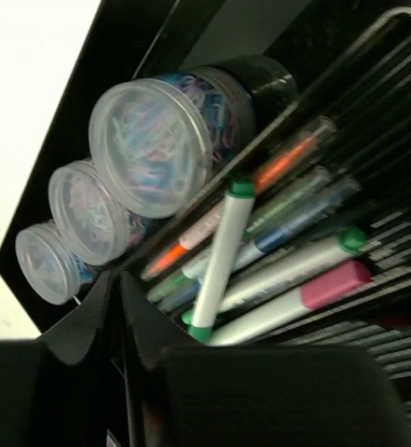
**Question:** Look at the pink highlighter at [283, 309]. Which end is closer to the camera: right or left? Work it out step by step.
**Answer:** Ends: right [365, 267]; left [209, 346]
Axis, left to right (right, down, forward): x=0.56, y=-0.54, z=-0.62
Result: Right

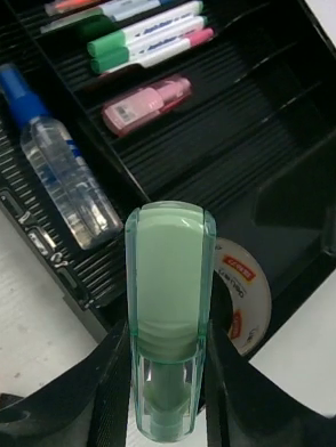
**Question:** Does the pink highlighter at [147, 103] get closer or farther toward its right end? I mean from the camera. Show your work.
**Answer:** Ends: right [189, 81]; left [106, 124]
Axis, left to right (right, down, forward): x=0.68, y=-0.50, z=0.54
Result: Farther

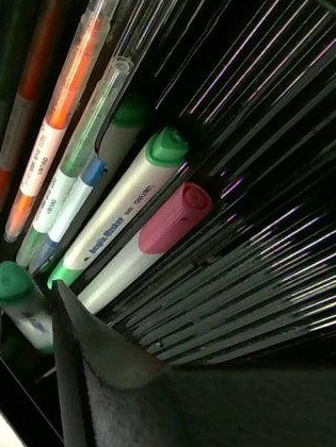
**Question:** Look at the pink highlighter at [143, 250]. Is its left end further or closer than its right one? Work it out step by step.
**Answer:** Ends: left [85, 306]; right [204, 190]
Axis, right to left (right, down, forward): x=-0.48, y=0.49, z=0.73
Result: Further

